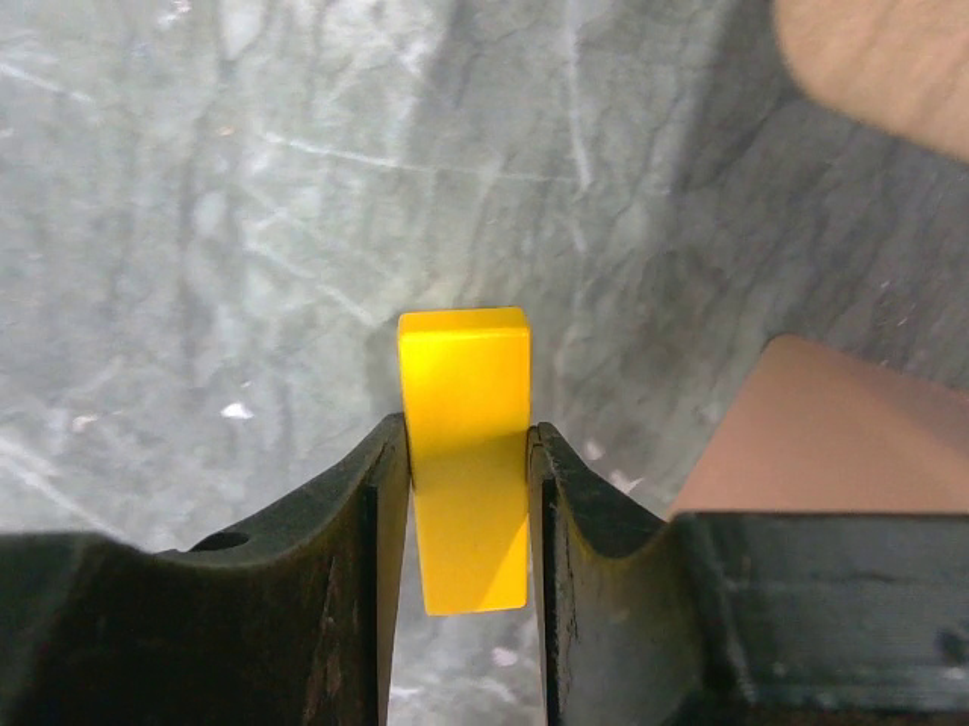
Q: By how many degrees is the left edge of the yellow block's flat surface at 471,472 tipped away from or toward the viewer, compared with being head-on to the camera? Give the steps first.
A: Normal (right, down, forward): [0.08, 0.46, -0.88]
Result: 5 degrees toward
